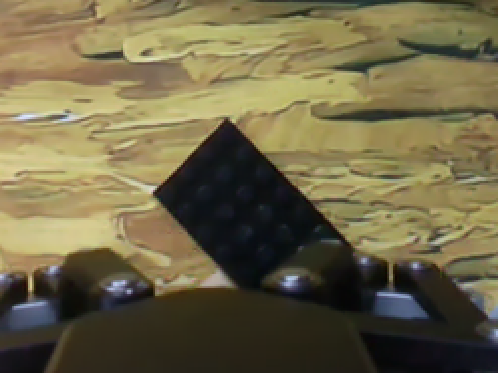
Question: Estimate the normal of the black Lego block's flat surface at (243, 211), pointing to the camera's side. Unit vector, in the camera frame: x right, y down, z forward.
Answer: (0.09, -0.02, -1.00)

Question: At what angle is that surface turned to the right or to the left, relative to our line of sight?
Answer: to the right by 5°

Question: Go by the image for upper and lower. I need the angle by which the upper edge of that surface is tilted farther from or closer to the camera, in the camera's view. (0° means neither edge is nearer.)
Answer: 0°

